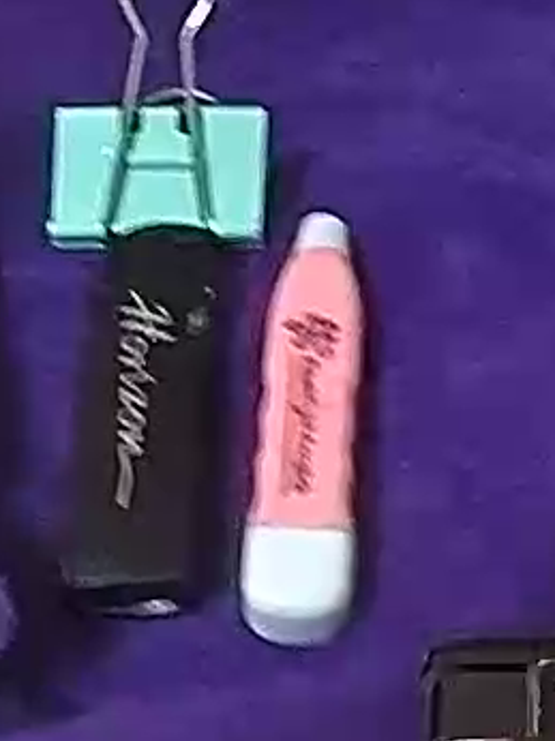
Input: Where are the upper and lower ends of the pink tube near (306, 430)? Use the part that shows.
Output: (326, 213) and (291, 648)
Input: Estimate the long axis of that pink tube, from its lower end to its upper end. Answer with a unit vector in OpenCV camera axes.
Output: [0.07, -0.73, 0.68]
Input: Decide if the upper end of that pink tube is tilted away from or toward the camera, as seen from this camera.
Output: Away.
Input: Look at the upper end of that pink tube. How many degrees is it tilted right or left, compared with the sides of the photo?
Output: 5° right.
